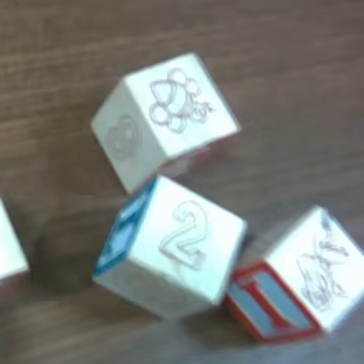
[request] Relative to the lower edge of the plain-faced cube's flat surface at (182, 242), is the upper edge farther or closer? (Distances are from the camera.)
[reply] farther
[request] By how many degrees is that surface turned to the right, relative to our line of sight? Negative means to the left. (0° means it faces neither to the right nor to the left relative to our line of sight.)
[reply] 30
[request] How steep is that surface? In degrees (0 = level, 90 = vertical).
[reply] 2°
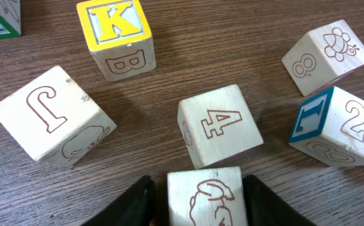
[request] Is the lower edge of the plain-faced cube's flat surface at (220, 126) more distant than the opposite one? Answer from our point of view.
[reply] no
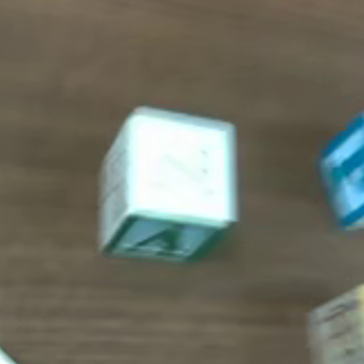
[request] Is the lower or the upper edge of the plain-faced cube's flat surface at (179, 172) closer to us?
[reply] the lower edge
